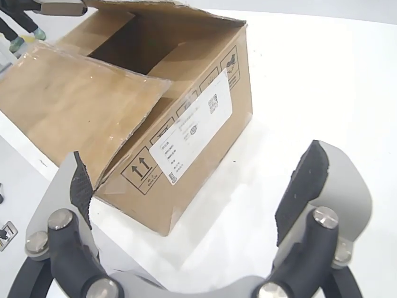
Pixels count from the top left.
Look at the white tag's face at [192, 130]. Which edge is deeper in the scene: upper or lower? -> Lower.
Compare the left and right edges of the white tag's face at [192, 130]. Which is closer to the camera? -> Left.
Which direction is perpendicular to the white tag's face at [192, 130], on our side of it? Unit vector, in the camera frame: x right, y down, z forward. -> x=0.75, y=0.44, z=-0.50
